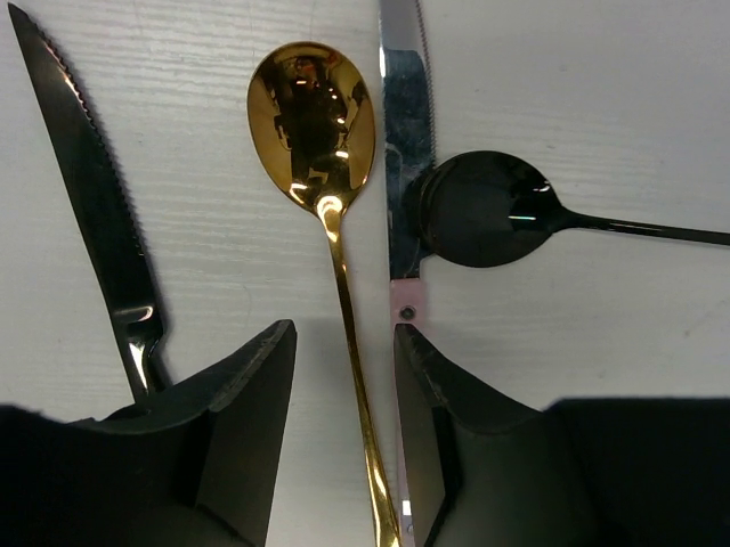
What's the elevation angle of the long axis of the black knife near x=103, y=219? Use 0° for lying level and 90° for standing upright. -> 1 degree
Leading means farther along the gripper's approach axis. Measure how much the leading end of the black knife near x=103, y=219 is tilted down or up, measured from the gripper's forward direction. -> 51 degrees up
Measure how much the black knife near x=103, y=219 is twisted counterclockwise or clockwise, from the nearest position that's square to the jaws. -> 17 degrees counterclockwise
